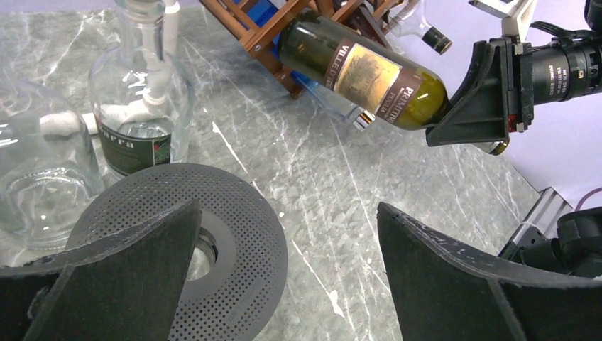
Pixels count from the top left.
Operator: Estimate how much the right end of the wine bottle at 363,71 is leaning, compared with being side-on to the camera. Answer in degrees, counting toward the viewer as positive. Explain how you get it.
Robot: Ends: right 442,116; left 283,26
Axis, left to right (right, down, forward): (0.84, 0.53, -0.13)
Result: 7
